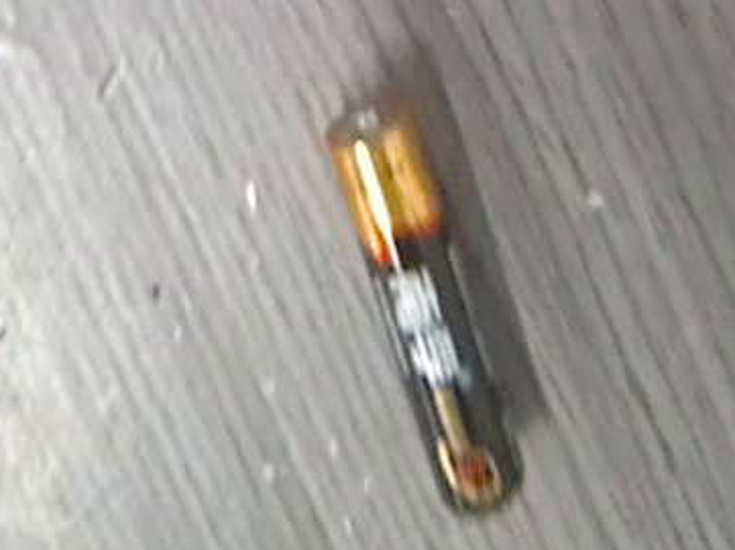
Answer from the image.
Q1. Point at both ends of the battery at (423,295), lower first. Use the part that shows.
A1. (487,512) and (365,101)

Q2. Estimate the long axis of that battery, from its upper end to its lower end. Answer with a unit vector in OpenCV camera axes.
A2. [0.30, 0.84, 0.45]

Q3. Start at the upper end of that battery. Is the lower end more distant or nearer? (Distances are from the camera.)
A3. More distant

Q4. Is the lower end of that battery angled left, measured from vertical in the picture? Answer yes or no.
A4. No

